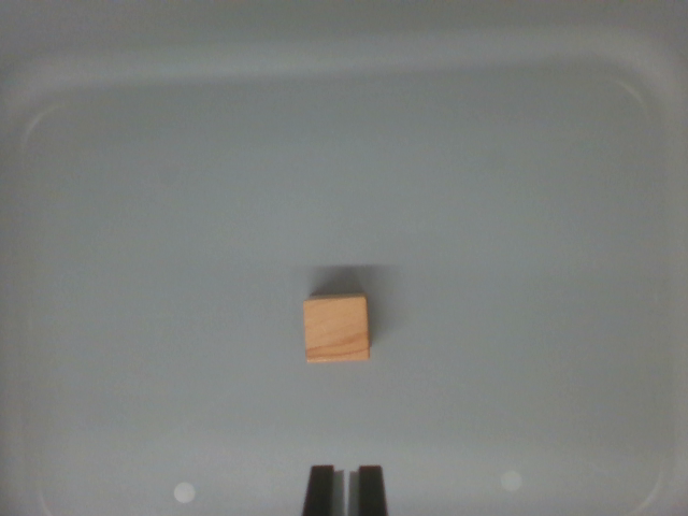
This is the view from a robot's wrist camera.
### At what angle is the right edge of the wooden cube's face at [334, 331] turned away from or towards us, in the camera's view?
towards by 3°

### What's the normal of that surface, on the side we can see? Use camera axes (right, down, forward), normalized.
[-0.04, 0.03, -1.00]

